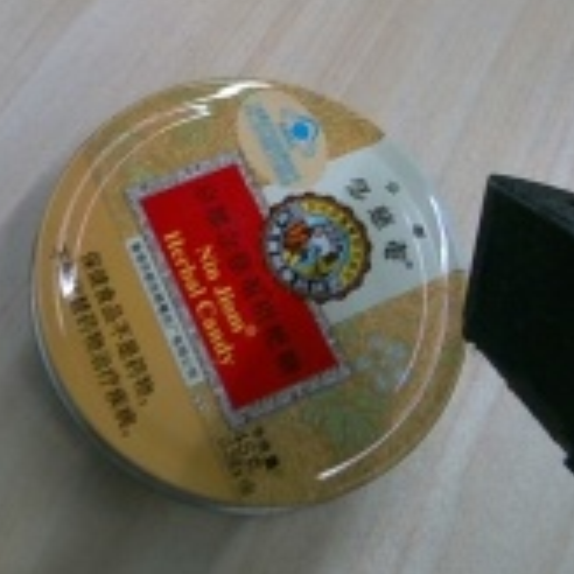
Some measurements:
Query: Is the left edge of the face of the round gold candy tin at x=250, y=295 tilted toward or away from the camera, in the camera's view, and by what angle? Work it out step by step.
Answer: Normal (right, down, forward): x=0.24, y=-0.24, z=-0.94
Result: Toward by 12°.
